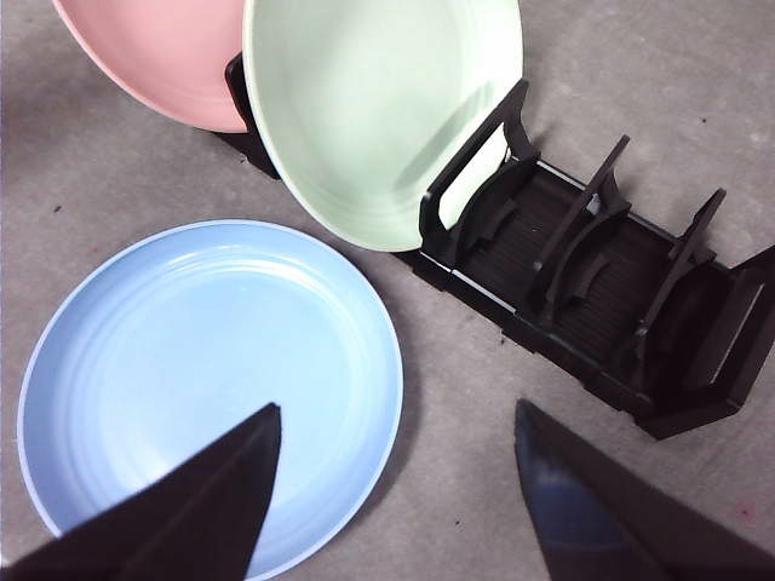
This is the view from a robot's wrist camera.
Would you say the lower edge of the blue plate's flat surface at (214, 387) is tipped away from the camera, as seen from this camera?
no
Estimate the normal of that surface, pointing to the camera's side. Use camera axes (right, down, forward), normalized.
x=0.03, y=-0.39, z=-0.92
